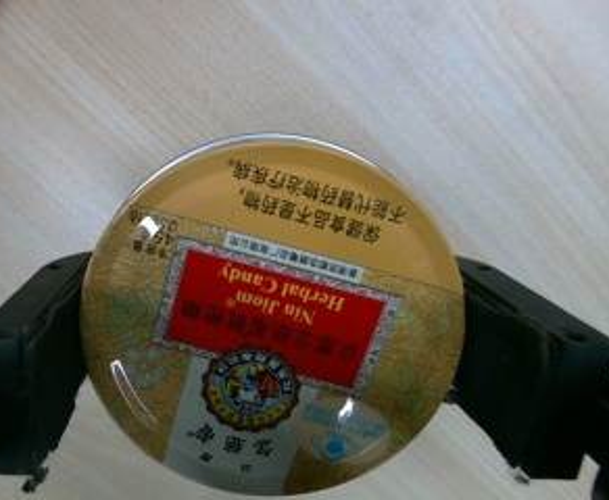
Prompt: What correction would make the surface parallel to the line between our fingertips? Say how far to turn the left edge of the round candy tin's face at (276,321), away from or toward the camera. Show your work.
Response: Normal (right, down, forward): (0.13, 0.21, -0.97)
Line between the fingertips: (0.98, 0.01, 0.19)
Result: turn it 3 degrees toward the camera

